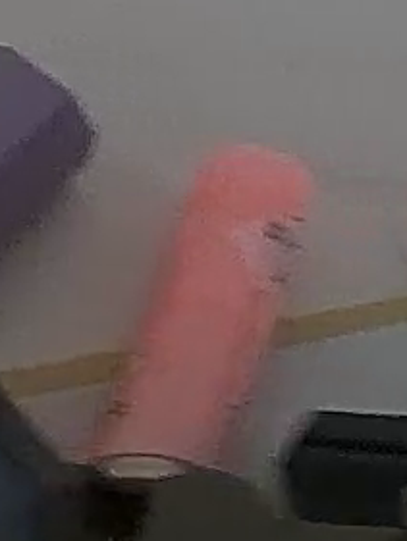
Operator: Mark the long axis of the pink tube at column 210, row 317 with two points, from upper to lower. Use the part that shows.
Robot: column 264, row 146 and column 150, row 485
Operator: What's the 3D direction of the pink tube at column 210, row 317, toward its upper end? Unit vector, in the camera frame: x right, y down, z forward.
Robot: (0.28, -0.82, 0.50)
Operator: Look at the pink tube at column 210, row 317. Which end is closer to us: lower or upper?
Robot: Lower.
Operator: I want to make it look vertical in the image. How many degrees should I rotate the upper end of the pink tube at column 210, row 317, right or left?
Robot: Turn it left by 19°.
